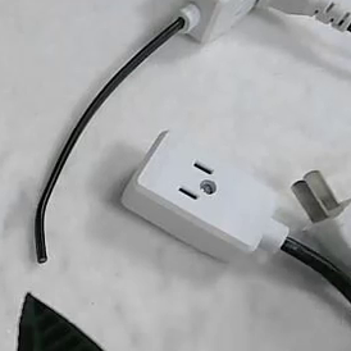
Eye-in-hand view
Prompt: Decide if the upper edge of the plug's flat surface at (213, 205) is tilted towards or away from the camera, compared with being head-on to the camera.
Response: Away from the camera

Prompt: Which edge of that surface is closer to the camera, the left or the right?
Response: The left edge

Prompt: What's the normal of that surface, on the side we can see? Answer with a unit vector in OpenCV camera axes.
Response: (0.33, -0.46, -0.82)

